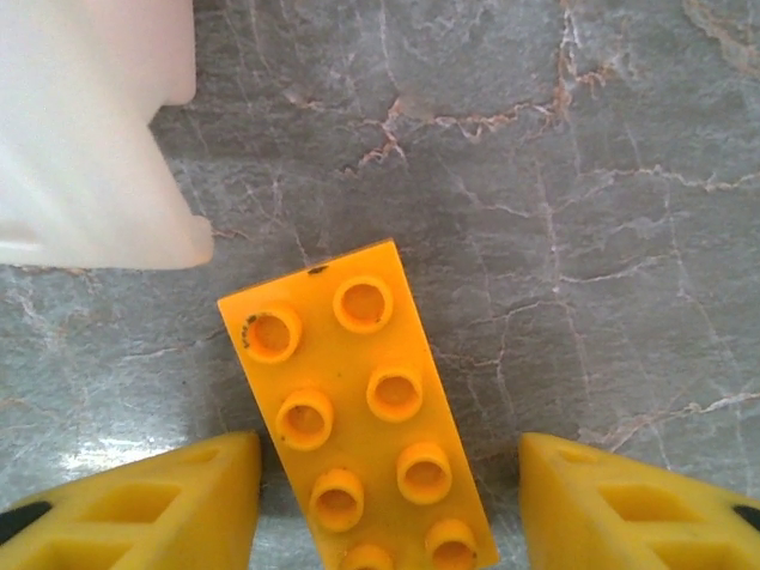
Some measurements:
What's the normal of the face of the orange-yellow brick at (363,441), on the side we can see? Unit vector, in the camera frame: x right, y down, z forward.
x=-0.02, y=0.17, z=-0.99
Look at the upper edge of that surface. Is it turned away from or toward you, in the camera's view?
Toward me.
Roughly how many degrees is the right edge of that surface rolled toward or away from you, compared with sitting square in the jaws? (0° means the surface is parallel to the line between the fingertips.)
0 degrees.
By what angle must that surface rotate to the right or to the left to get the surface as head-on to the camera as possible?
Turn it to the right by 3 degrees.
